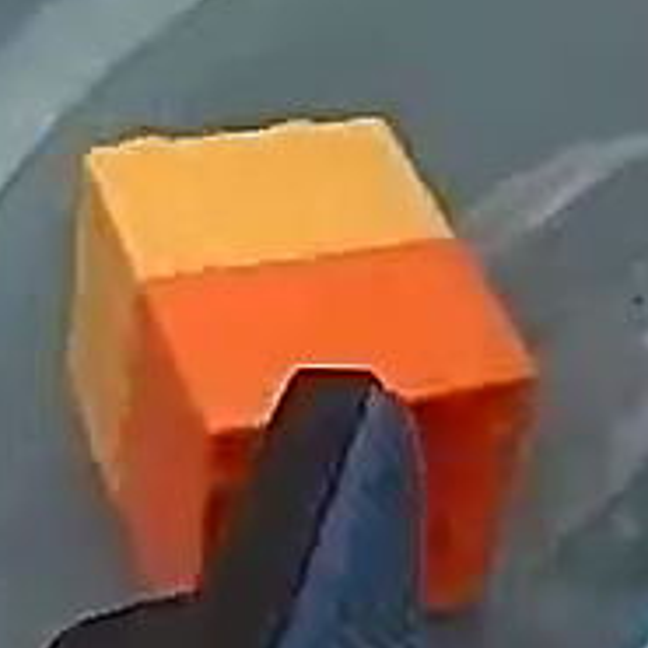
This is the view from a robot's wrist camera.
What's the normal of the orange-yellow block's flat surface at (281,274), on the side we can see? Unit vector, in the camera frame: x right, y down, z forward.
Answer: (-0.01, -0.69, -0.73)
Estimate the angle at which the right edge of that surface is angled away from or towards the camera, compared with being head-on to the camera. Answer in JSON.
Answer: {"direction": "towards", "degrees": 1}
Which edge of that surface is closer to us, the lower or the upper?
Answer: lower
